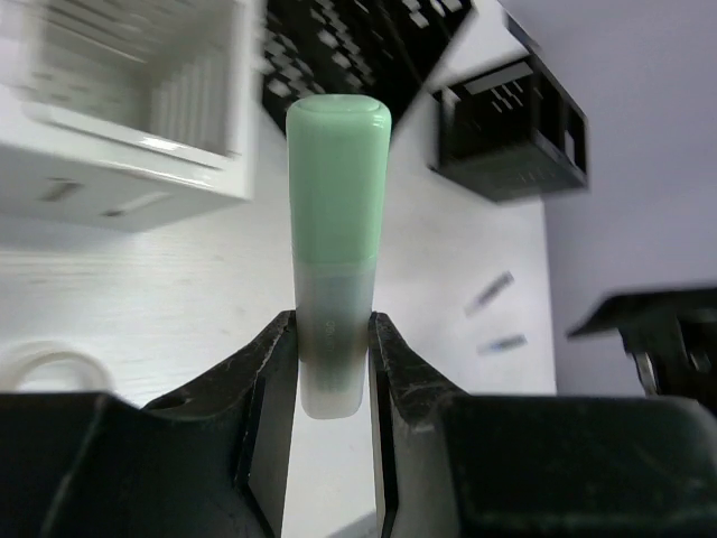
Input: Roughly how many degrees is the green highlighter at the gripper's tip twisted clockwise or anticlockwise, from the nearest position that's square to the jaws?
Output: clockwise by 3 degrees
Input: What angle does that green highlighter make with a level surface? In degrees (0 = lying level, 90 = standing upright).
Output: 31 degrees
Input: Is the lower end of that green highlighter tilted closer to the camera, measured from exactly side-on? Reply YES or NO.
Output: NO
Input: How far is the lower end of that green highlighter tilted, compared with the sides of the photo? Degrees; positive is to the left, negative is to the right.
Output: 2
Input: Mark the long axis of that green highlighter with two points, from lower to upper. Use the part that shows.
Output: (330, 418) and (341, 94)
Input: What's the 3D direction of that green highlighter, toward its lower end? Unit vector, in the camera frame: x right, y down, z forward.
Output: [-0.06, 0.80, 0.60]
